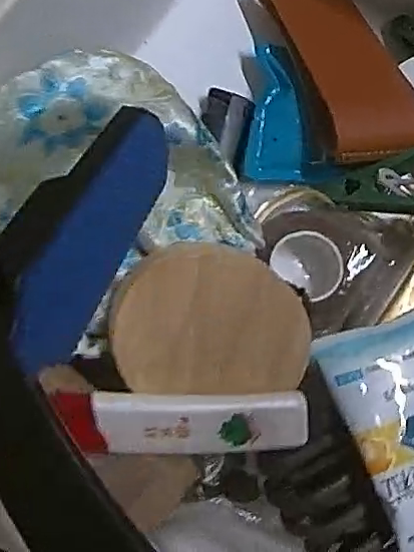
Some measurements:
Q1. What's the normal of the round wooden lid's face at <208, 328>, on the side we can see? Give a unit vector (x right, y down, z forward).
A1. [0.09, 0.07, -0.99]

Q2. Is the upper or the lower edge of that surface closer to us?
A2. Upper

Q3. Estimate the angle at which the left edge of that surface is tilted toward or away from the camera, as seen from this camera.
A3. 5° toward

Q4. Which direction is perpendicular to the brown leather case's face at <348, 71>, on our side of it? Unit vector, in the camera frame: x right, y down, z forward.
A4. [0.14, -0.35, -0.93]

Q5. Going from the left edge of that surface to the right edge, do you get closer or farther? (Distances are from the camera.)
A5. Farther

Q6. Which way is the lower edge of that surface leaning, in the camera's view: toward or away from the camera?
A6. Toward

